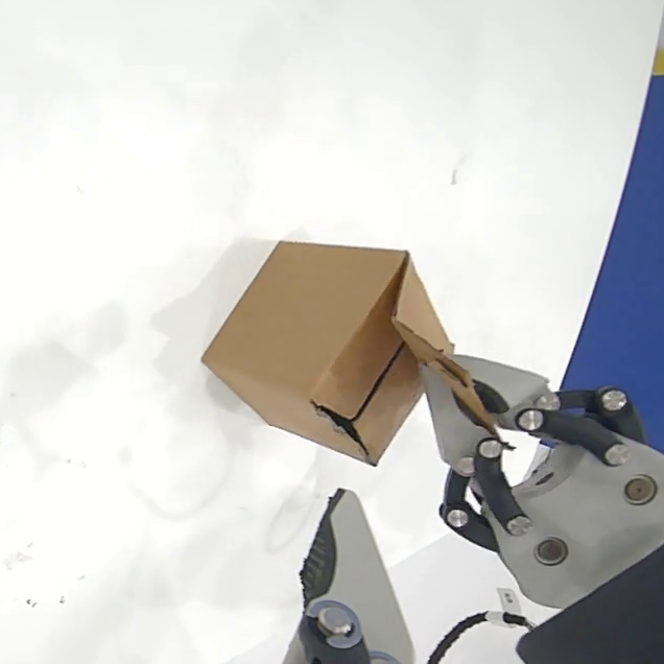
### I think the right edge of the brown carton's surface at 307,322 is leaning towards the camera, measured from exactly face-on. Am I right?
yes

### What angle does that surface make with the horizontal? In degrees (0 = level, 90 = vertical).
89°

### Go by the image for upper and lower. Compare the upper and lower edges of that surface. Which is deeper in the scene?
the upper edge

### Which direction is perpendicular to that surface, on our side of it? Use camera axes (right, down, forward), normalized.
(-0.42, -0.55, -0.72)

